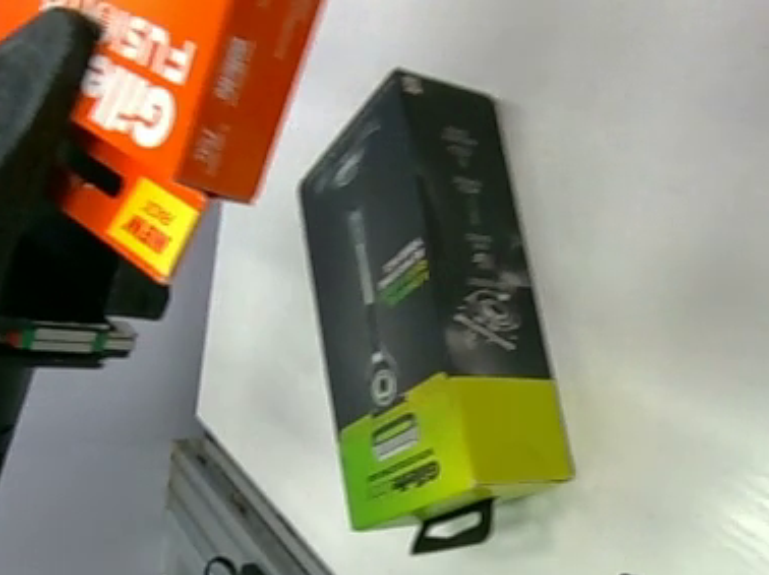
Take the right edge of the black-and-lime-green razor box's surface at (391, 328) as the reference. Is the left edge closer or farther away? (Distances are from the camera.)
farther away
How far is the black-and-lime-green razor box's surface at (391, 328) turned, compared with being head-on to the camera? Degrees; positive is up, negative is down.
5
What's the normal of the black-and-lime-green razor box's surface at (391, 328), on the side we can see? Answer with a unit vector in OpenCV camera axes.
x=-0.83, y=-0.08, z=-0.55
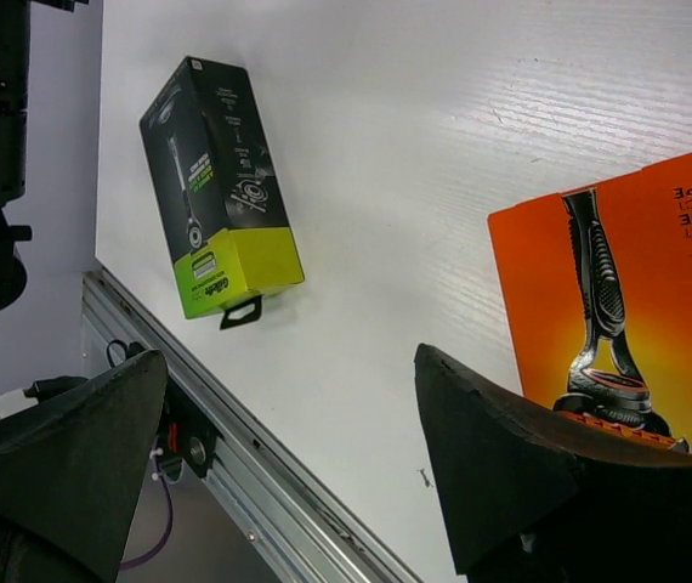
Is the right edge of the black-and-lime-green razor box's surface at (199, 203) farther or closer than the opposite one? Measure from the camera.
closer
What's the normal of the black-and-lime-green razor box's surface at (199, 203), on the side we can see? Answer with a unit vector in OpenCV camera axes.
x=-0.66, y=0.13, z=-0.74
